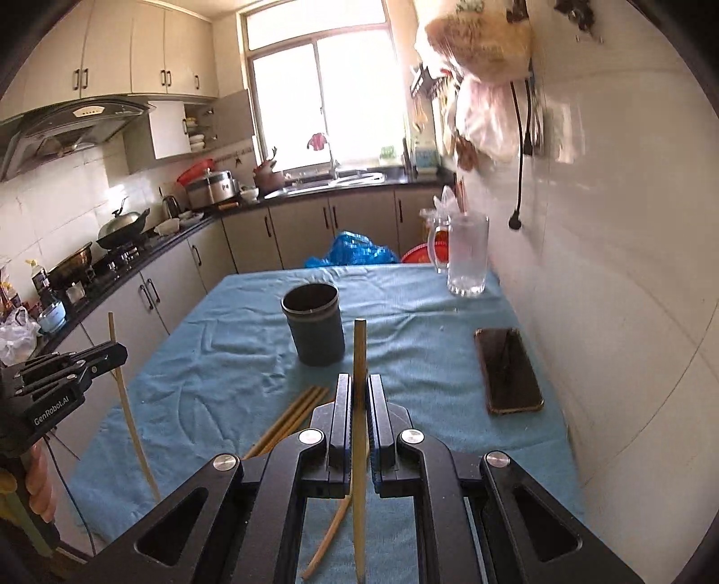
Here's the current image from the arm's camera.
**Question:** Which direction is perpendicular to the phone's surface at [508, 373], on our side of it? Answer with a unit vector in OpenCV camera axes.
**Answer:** x=-0.17, y=-0.85, z=-0.49

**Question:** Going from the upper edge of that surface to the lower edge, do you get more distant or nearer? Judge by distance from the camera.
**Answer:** Nearer

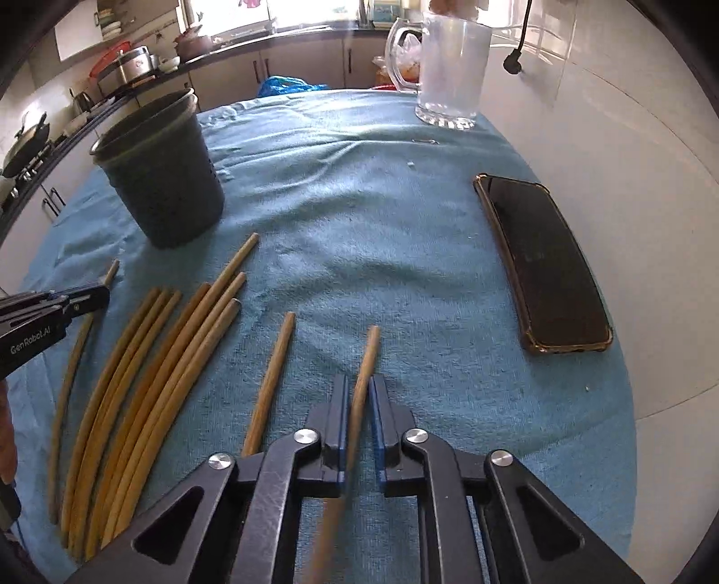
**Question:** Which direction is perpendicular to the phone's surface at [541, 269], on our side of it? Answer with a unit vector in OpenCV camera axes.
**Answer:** x=-0.06, y=-0.52, z=-0.85

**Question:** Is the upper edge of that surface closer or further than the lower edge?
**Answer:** Further

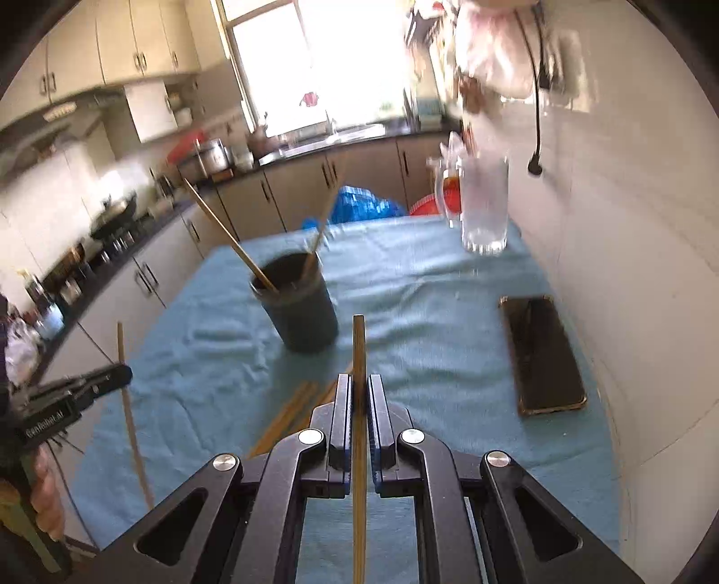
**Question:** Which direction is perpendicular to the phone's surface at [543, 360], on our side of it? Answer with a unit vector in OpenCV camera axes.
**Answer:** x=-0.25, y=-0.75, z=-0.61

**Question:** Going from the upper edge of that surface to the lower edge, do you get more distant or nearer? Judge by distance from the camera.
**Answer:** Nearer

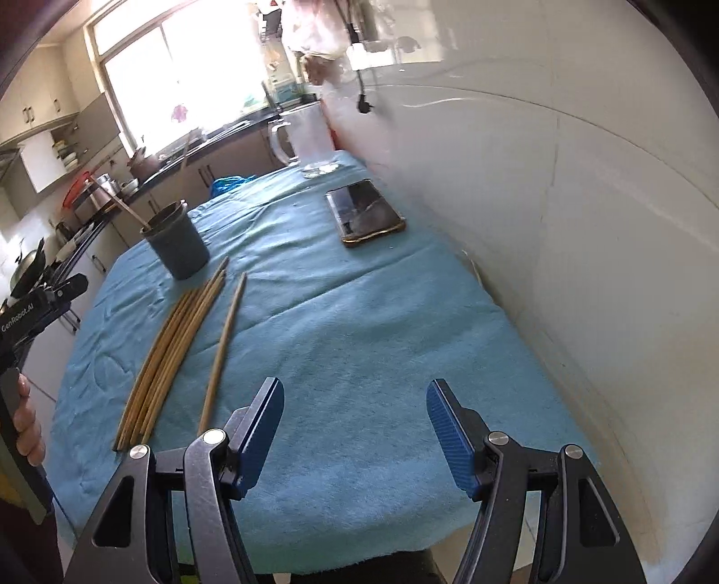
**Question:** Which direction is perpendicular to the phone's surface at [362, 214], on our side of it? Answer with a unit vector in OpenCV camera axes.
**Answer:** x=-0.26, y=-0.65, z=-0.72

